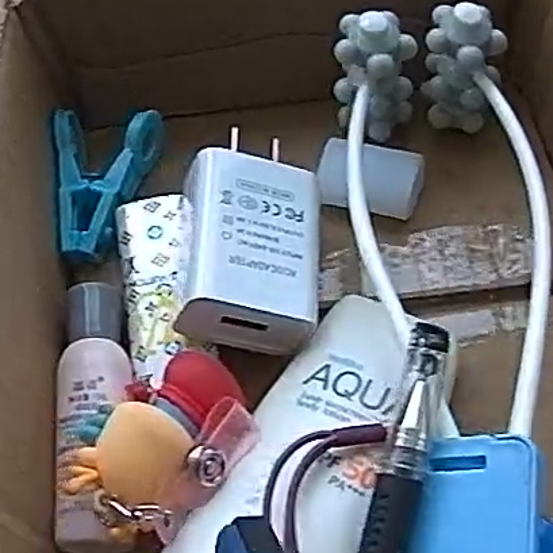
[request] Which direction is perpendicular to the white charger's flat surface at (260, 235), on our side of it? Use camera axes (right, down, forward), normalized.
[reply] (0.36, -0.43, -0.83)
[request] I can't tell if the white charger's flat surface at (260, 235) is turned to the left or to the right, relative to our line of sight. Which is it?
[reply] To the right.
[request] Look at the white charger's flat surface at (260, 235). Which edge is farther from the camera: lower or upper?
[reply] The upper edge.
